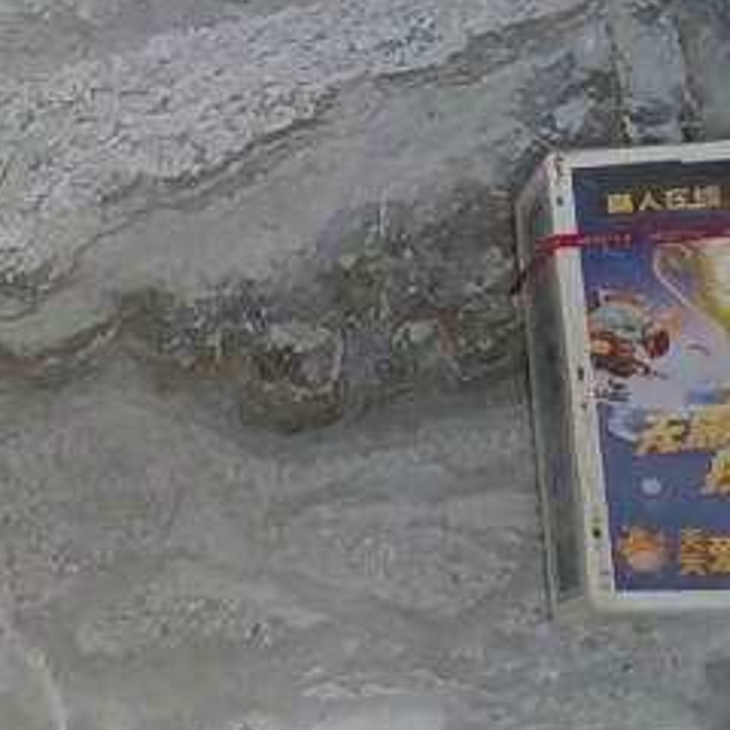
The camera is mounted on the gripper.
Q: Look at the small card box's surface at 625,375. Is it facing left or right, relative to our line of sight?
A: Right.
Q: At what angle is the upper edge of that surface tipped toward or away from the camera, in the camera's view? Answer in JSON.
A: {"direction": "away", "degrees": 23}
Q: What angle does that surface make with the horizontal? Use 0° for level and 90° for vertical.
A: 1°.
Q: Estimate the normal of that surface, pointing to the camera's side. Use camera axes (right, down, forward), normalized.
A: [0.21, -0.38, -0.90]
